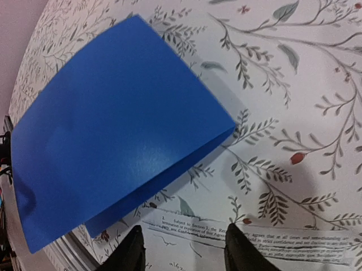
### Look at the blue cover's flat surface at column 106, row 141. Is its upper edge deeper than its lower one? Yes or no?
yes

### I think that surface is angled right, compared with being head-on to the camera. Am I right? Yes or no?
no

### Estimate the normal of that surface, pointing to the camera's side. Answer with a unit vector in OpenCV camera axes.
(-0.21, -0.27, -0.94)

